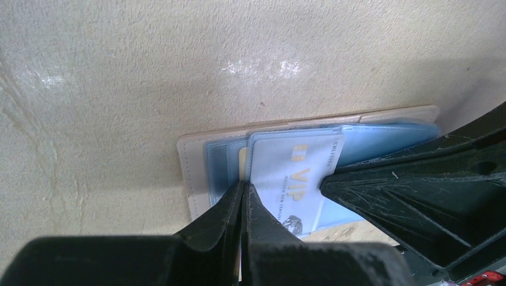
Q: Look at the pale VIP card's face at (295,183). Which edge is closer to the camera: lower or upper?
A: upper
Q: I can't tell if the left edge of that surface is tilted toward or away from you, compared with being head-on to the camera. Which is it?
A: toward
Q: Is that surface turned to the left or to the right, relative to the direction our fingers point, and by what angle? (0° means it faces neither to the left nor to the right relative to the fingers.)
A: 14° right
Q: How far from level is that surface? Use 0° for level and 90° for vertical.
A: 4°
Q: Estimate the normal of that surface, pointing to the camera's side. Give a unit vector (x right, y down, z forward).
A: [0.24, 0.54, -0.81]
